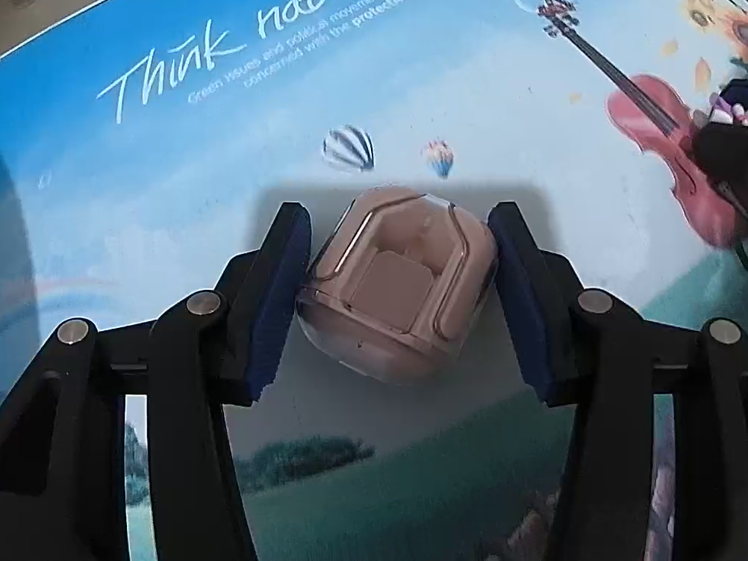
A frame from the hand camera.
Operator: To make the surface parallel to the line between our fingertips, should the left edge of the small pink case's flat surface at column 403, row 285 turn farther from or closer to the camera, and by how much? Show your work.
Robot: Normal (right, down, forward): x=0.00, y=-0.27, z=-0.96
Line between the fingertips: x=1.00, y=0.01, z=-0.04
Result: turn it 2° farther from the camera
